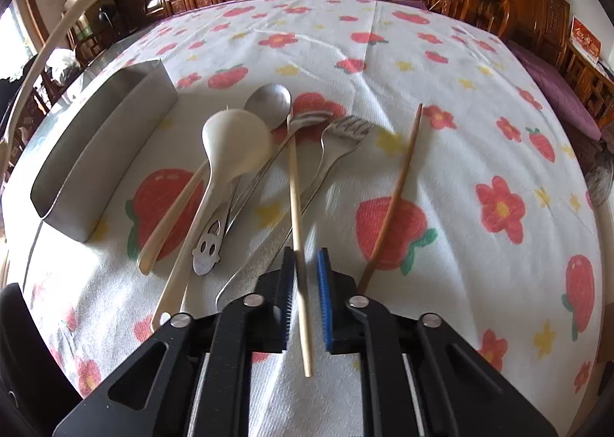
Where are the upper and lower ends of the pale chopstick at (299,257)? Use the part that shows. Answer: (291,136) and (309,377)
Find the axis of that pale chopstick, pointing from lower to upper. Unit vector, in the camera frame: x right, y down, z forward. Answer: (-0.08, -0.91, 0.41)
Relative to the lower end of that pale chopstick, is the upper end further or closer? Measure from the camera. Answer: Further.
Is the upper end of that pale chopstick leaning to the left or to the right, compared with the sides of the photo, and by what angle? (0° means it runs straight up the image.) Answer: Left by 4 degrees.
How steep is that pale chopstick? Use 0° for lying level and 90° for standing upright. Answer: 0 degrees.
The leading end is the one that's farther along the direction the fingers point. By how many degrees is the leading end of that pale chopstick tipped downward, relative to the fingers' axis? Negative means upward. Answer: -46
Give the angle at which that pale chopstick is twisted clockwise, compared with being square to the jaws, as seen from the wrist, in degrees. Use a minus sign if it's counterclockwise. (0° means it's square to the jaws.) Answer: -6
